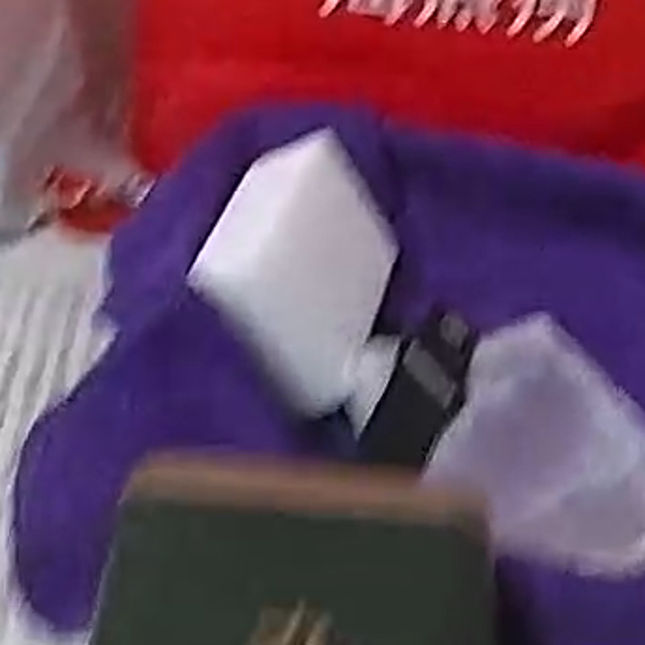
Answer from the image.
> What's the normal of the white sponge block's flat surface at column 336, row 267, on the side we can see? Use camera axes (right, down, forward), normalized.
(0.71, -0.40, -0.58)
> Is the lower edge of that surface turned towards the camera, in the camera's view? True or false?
True
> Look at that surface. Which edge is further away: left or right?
Right
